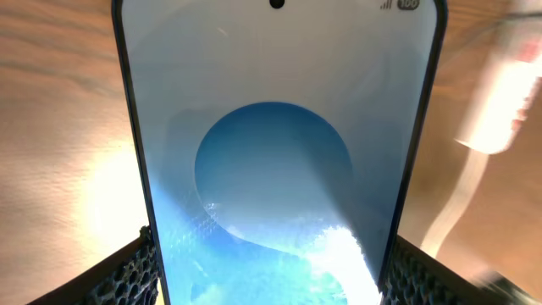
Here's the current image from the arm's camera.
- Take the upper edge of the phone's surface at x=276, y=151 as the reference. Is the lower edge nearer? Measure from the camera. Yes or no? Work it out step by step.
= Normal (right, down, forward): [-0.03, 0.37, -0.93]
Result: No.
